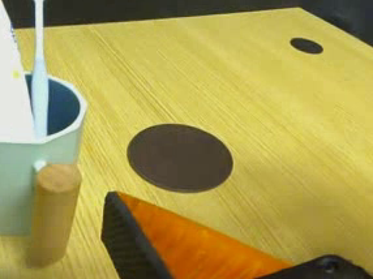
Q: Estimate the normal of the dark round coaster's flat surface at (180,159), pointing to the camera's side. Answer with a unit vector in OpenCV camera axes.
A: (0.26, -0.73, -0.63)
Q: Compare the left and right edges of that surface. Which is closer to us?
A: left
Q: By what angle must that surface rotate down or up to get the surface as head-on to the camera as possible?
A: turn it 46 deg down
